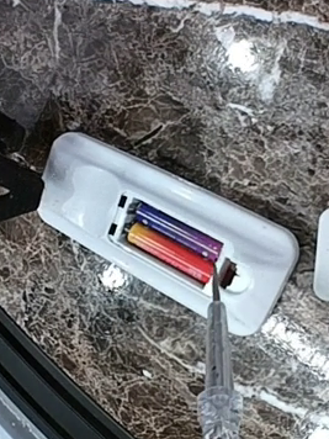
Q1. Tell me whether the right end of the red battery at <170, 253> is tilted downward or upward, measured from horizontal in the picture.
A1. down

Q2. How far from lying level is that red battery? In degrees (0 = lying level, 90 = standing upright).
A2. 1°

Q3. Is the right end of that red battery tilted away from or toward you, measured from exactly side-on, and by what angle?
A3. 22° toward

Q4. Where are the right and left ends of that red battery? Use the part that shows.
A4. <212, 275> and <129, 230>

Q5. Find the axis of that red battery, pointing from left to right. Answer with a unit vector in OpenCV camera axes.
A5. (0.81, 0.41, -0.41)

